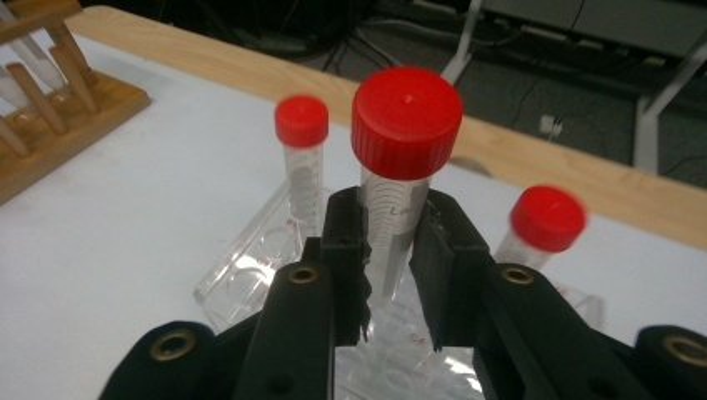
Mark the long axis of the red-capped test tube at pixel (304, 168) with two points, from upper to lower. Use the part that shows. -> (298, 95) and (310, 238)
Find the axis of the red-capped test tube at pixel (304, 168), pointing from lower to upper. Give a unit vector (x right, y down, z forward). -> x=0.04, y=-0.65, z=-0.76
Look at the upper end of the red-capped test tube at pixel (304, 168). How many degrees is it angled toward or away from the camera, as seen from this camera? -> 47 degrees toward
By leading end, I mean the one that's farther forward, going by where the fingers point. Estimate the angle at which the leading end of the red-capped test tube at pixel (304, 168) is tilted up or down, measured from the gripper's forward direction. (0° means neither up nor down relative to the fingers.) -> 58 degrees down
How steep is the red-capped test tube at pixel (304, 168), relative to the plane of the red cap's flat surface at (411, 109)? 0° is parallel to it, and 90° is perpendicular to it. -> 77 degrees
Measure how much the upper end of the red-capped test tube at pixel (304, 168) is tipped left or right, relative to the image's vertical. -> 5 degrees left
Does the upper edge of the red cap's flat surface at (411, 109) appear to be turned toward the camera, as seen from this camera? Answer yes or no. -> no
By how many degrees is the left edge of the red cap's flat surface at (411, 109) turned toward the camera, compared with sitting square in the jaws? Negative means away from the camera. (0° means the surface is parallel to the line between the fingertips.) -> -2
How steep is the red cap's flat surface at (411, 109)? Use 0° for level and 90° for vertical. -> 12 degrees
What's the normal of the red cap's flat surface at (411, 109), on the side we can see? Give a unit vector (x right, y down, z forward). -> x=-0.02, y=-0.47, z=-0.88
